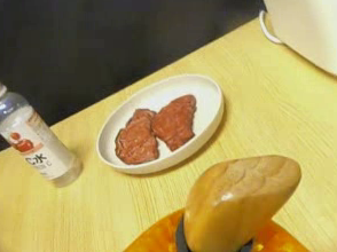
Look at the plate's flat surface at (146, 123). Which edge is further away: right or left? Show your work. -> Normal (right, down, forward): (-0.50, -0.67, -0.56)
Result: left
